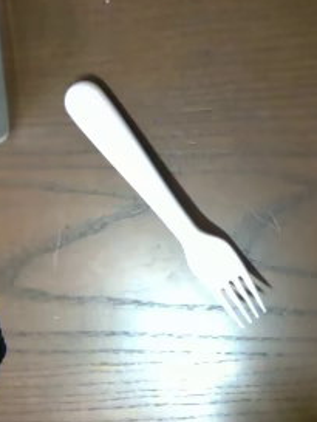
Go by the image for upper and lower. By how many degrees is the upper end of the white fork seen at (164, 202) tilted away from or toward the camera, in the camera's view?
6° toward the camera
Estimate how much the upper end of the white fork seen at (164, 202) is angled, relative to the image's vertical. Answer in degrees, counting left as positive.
40
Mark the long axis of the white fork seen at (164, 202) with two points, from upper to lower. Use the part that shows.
(69, 87) and (259, 316)
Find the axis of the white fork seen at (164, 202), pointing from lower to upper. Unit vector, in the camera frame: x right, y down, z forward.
(-0.64, -0.76, -0.09)
